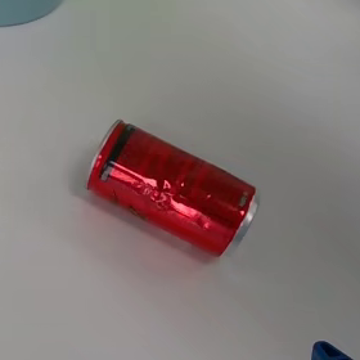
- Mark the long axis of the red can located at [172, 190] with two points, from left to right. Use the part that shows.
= [99, 151] and [248, 229]
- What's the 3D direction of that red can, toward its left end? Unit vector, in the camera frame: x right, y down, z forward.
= x=-0.88, y=-0.47, z=-0.09
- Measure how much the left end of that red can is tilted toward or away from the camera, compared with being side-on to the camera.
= toward the camera by 5°
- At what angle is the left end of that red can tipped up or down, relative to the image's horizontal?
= up by 28°
